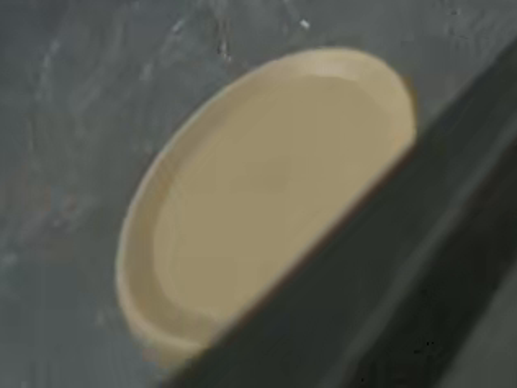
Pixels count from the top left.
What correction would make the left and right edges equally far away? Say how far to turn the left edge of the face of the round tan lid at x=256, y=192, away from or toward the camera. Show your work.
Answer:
Normal (right, down, forward): x=-0.35, y=-0.43, z=-0.83
Result: Turn it 23° toward the camera.
